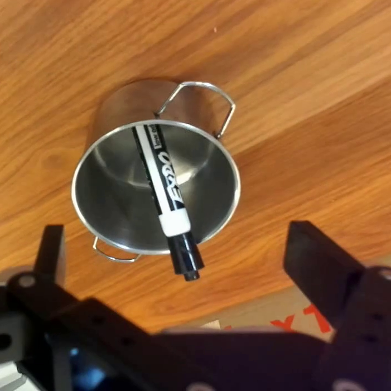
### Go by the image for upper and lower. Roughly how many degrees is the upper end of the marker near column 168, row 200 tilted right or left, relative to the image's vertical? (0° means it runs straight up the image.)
17 deg left

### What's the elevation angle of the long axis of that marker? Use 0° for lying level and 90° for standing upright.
37 deg

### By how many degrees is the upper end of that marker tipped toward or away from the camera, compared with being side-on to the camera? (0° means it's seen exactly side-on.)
1 deg away from the camera

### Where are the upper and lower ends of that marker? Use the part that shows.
column 145, row 123 and column 193, row 280

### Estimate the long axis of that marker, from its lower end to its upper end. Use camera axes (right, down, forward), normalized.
(-0.29, -0.96, 0.01)

